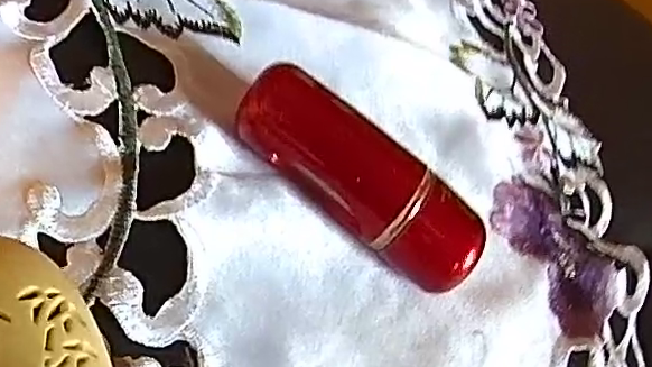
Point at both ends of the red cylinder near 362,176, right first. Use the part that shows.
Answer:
468,273 and 250,86
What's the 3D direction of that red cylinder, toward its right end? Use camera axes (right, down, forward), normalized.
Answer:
[0.78, 0.63, -0.01]
